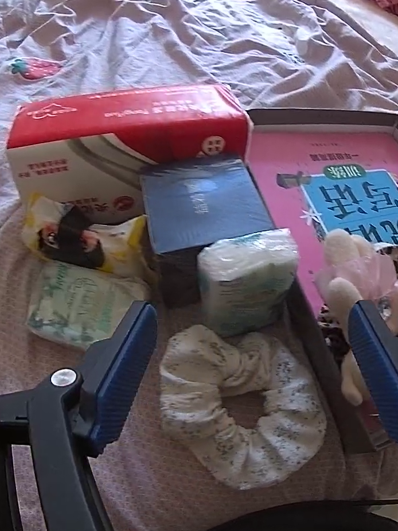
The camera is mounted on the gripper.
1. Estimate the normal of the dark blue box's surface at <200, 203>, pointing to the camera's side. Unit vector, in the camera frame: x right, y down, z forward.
(-0.02, -0.52, -0.85)
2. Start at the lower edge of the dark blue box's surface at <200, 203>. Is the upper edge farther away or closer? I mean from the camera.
farther away
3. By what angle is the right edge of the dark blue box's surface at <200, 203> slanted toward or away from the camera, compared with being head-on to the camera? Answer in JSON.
{"direction": "none", "degrees": 0}
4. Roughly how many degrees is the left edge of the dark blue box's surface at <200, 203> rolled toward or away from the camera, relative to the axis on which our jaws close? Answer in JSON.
{"direction": "toward", "degrees": 6}
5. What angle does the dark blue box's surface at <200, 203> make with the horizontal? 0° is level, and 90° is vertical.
5 deg
